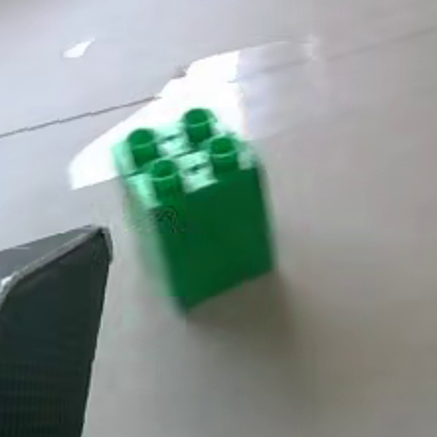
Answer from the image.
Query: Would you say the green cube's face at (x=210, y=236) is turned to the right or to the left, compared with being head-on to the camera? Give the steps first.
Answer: Normal (right, down, forward): [0.34, 0.57, -0.74]
Result: Right
